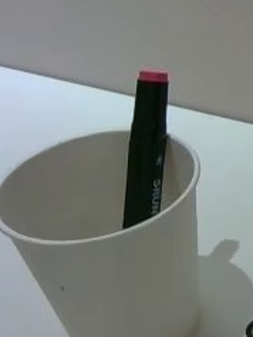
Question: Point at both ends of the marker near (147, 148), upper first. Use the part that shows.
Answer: (154, 71) and (140, 227)

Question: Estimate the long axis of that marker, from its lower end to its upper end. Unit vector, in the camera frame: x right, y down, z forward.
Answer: (0.05, -0.99, -0.13)

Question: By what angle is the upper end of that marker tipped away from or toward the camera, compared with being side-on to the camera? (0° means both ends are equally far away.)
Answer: 6 degrees toward

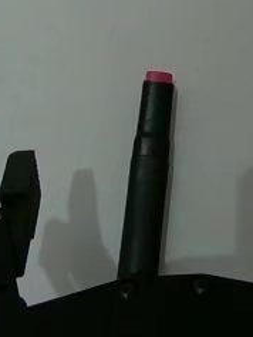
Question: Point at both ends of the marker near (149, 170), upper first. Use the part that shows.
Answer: (160, 70) and (138, 280)

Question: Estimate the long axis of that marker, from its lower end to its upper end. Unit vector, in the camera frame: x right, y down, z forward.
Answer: (0.12, -0.98, 0.14)

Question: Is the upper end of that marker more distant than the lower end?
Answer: yes

